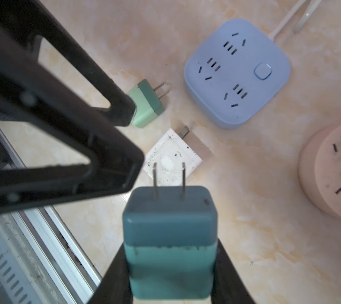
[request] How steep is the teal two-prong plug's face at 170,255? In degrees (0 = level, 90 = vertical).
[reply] 20°
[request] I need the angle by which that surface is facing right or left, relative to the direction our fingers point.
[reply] Left by 1°
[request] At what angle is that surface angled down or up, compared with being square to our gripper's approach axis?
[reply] Up by 12°
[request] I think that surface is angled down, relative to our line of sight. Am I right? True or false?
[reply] True
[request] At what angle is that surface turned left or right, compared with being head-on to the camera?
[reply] 0°
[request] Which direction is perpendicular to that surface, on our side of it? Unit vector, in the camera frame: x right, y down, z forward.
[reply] x=0.00, y=0.25, z=-0.97
